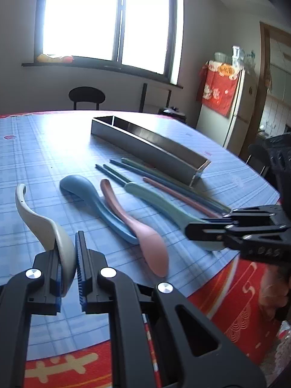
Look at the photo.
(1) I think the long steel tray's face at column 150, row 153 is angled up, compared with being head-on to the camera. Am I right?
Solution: Nope
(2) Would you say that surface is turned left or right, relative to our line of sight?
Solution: Left
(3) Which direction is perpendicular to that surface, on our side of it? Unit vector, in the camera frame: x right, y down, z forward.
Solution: [-0.58, 0.44, -0.69]
